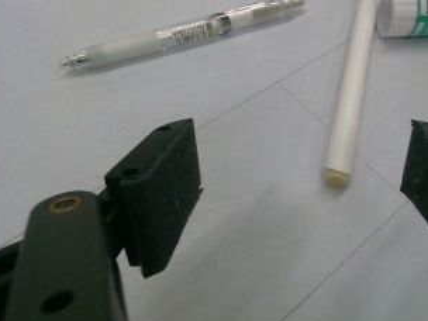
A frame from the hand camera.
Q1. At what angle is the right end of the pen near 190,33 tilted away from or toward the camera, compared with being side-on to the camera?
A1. 6° away from the camera

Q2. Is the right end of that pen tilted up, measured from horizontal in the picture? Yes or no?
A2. yes

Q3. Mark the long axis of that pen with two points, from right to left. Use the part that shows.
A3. 305,6 and 60,64

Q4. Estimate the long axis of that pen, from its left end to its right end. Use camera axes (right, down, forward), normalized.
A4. (0.94, -0.33, 0.04)

